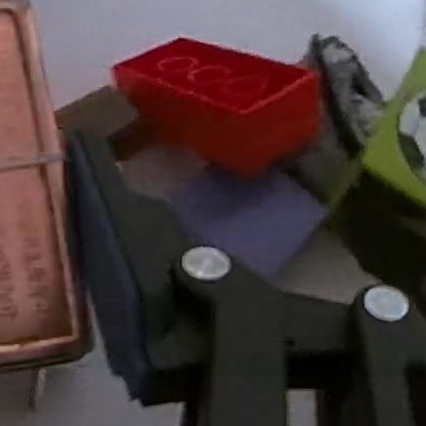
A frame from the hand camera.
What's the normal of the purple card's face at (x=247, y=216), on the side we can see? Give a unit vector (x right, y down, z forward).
(0.31, -0.46, -0.83)
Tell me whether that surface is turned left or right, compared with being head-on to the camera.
right
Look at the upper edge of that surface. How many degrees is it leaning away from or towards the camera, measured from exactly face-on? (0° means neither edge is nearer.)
away from the camera by 29 deg
